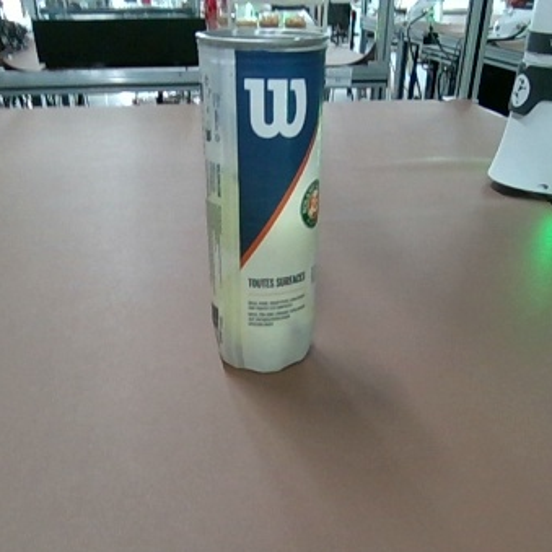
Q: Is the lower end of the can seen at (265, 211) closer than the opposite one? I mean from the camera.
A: no
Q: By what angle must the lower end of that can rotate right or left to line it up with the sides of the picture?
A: turn it 1° right
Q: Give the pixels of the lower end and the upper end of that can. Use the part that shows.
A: (263, 370) and (266, 29)
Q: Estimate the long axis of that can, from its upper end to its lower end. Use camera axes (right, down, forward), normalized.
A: x=-0.02, y=0.91, z=0.40
